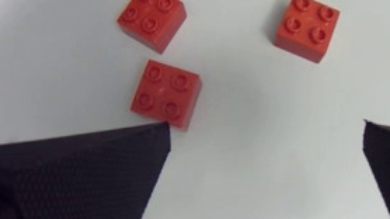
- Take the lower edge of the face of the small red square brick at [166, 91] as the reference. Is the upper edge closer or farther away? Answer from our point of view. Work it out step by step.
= Normal (right, down, forward): [-0.12, -0.18, -0.98]
Result: Farther away.
